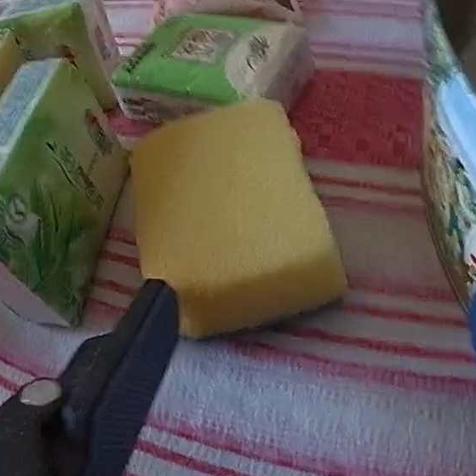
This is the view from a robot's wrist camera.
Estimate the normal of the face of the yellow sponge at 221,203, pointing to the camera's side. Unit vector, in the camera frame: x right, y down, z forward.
[-0.29, -0.51, -0.81]
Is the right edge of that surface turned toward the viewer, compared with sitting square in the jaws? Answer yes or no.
yes
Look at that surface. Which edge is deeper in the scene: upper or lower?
upper
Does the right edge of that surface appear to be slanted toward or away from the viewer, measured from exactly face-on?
toward
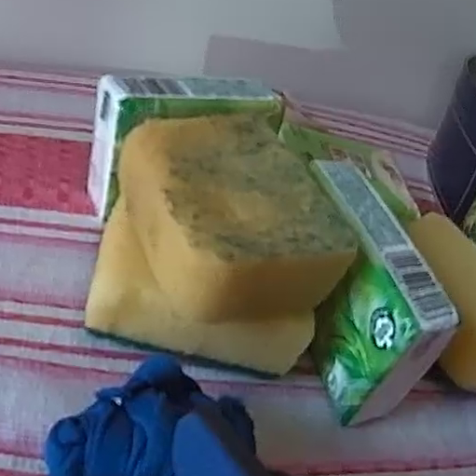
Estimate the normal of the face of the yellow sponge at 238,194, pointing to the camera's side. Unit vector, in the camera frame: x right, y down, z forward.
[0.32, -0.70, -0.64]
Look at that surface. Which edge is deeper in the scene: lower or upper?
upper
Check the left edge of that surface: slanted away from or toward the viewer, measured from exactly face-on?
toward
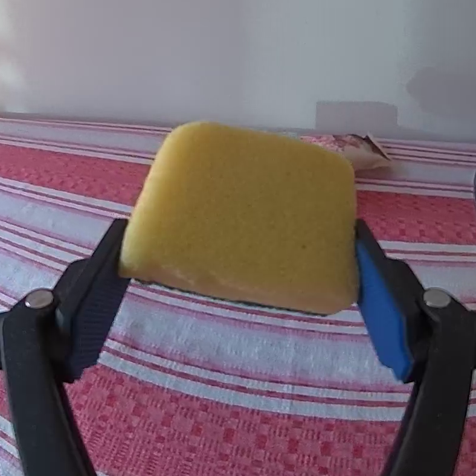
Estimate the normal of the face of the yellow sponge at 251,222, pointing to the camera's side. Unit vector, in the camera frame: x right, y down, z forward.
[0.16, -0.31, -0.94]
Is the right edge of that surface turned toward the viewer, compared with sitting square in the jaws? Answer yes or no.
no
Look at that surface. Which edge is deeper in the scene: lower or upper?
upper
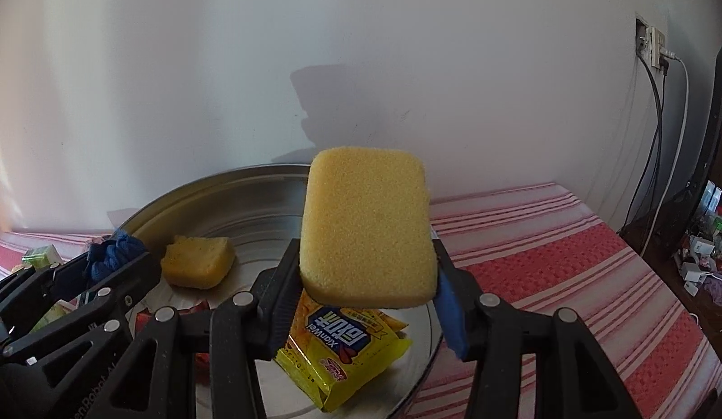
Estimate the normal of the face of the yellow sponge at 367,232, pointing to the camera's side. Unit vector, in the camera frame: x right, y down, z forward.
[0.03, -0.40, -0.91]
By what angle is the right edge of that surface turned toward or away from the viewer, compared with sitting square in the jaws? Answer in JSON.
{"direction": "away", "degrees": 1}
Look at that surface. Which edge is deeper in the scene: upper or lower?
upper
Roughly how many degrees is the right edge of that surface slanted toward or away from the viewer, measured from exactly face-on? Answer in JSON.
{"direction": "away", "degrees": 3}
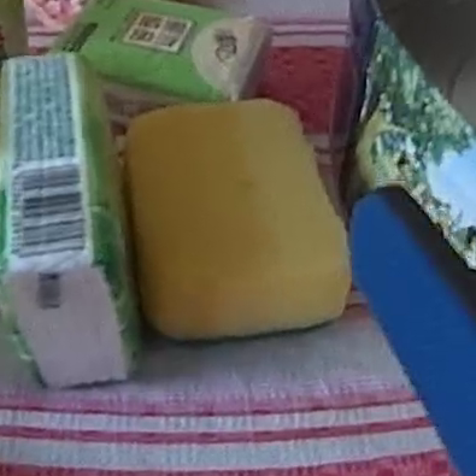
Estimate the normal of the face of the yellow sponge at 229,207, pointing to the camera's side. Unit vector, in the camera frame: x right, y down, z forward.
[0.08, -0.59, -0.80]
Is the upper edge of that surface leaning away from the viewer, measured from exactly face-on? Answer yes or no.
yes
